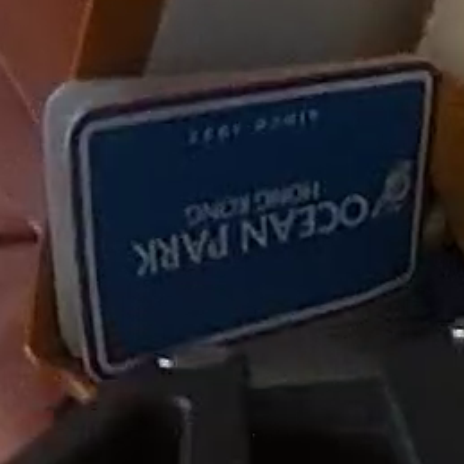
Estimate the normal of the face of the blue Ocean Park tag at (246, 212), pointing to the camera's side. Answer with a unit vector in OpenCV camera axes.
x=0.46, y=0.36, z=-0.81
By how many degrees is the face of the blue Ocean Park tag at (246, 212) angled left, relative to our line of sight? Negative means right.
-30
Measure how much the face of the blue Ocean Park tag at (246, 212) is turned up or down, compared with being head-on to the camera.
down by 24 deg
